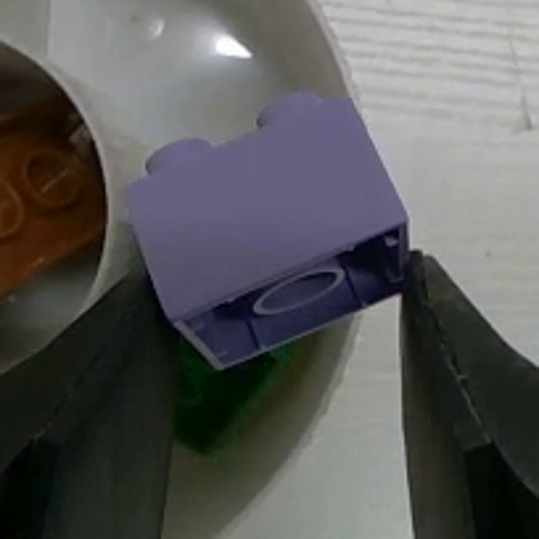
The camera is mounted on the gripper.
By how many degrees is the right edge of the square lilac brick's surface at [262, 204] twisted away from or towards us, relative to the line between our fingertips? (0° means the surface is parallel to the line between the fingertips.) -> Towards by 5°
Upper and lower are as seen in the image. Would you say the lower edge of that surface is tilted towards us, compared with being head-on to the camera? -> Yep
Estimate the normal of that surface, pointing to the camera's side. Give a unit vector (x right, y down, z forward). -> x=-0.15, y=-0.25, z=-0.96
